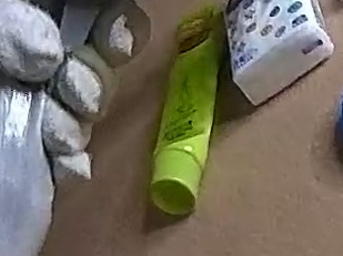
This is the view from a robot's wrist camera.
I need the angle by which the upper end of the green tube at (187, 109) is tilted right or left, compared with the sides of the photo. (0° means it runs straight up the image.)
Right by 9 degrees
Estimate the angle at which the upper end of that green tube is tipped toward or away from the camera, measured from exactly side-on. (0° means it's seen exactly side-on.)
Away by 48 degrees
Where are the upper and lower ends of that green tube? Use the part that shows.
(208, 5) and (173, 215)
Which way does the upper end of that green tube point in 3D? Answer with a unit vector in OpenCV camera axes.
[0.14, -0.70, 0.70]
